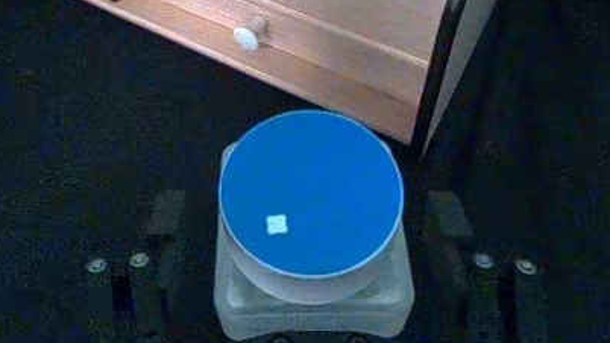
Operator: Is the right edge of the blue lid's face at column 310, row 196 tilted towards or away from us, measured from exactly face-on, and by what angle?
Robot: 0 deg
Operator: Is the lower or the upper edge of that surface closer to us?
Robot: the lower edge
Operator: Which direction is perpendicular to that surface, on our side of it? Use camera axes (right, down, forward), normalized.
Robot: [-0.01, -0.47, -0.88]
